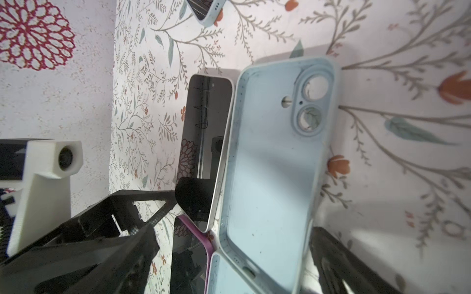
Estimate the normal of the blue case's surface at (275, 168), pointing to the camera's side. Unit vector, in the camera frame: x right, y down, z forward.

(-0.67, 0.02, -0.74)

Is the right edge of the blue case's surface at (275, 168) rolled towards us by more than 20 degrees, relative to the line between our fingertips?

Yes.

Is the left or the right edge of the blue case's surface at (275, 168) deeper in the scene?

Left.

